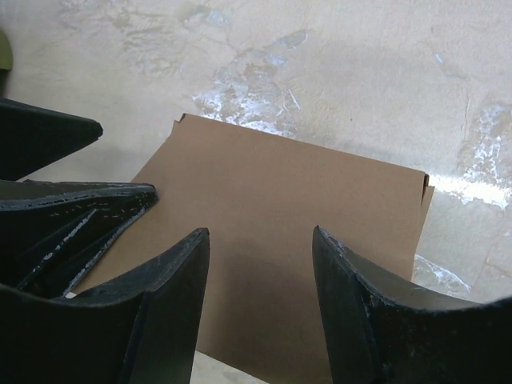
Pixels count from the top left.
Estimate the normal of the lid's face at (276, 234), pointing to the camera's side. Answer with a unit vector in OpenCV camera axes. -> [-0.07, -0.55, -0.84]
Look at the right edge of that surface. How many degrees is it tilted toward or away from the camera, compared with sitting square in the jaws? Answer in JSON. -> {"direction": "toward", "degrees": 3}
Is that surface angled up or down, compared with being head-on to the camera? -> Up
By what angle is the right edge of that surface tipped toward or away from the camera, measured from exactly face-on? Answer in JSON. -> {"direction": "toward", "degrees": 1}
